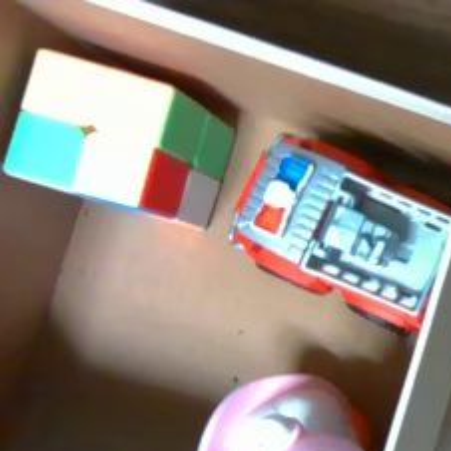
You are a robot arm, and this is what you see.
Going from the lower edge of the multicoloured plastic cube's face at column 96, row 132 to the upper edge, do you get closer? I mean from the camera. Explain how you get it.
Normal (right, down, forward): x=-0.36, y=-0.14, z=-0.92
Result: No.
